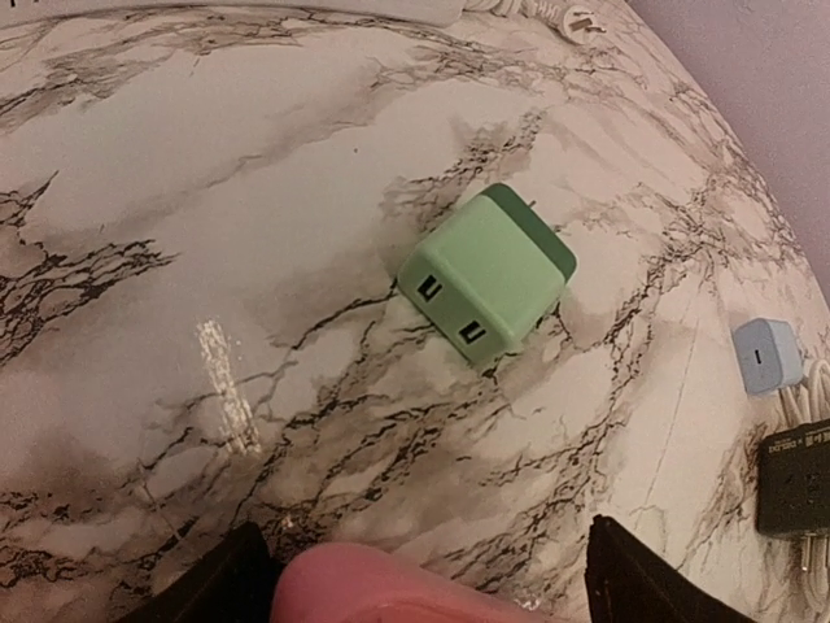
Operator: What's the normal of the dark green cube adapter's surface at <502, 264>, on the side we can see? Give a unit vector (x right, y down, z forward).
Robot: x=0.33, y=-0.32, z=-0.89
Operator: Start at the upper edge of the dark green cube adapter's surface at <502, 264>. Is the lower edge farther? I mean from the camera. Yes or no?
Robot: No
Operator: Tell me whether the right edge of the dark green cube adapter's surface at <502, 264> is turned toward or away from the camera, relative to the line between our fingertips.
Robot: Away
